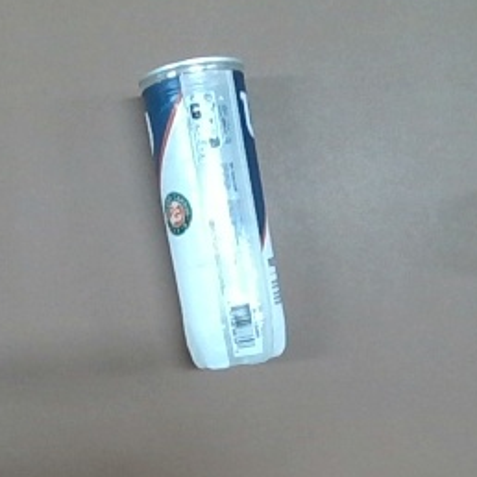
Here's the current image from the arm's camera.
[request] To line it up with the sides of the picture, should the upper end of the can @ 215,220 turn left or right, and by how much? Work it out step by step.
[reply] Ends: upper 186,61; lower 242,366
Result: Turn it 10° right.
